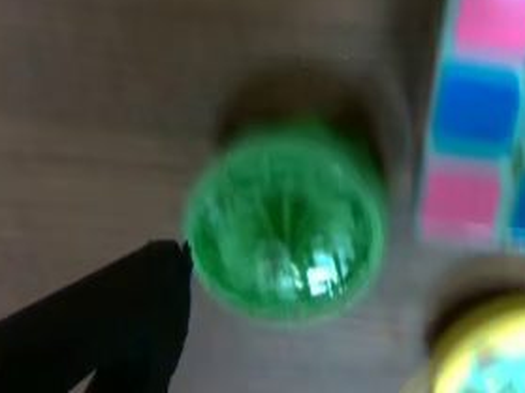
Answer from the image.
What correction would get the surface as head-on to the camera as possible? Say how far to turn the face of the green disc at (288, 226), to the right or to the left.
turn it to the right by 12 degrees
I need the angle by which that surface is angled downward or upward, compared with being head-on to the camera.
downward by 28 degrees
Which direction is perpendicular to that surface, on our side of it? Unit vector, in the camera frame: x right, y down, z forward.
x=-0.23, y=0.42, z=-0.88
